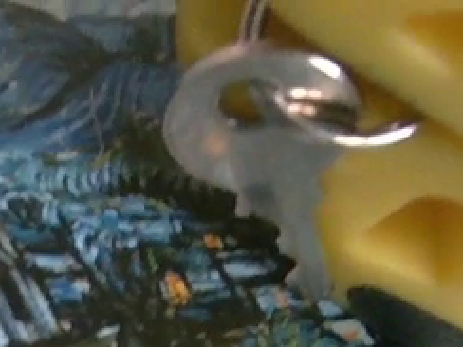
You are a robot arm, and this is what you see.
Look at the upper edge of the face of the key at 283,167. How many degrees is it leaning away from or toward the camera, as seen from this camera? 49 degrees toward
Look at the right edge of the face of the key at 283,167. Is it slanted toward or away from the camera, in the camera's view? toward
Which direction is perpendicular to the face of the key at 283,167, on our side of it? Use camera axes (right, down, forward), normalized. x=-0.19, y=0.75, z=-0.64
